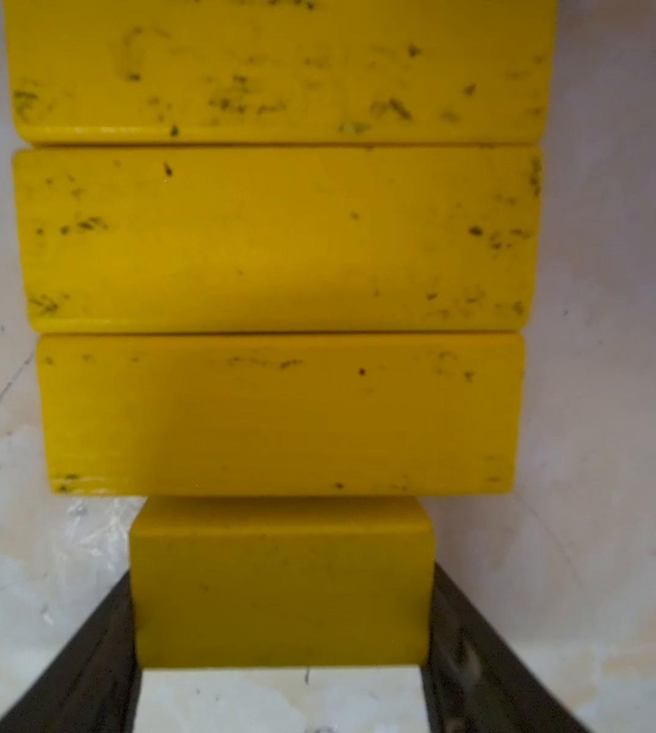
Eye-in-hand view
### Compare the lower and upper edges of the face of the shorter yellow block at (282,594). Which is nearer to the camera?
upper

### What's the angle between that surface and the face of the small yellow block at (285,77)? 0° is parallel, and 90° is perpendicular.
1°

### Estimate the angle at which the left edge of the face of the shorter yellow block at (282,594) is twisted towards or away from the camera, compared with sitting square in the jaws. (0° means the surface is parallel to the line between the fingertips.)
1° towards

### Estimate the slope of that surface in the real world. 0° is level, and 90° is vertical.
1°

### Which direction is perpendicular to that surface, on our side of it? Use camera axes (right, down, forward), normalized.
[0.16, 0.13, -0.98]

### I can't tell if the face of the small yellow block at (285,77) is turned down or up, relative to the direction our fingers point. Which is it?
up

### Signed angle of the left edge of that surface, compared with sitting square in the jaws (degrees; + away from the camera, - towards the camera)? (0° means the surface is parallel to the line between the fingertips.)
-1

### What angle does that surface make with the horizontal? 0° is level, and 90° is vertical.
0°

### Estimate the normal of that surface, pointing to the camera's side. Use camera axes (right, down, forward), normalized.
[0.15, 0.15, -0.98]

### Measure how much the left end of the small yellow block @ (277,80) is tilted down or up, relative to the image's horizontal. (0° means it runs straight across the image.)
1° down

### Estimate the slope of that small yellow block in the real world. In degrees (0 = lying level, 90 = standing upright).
0°

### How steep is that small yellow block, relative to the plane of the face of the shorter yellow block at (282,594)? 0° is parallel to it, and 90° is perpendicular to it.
1°

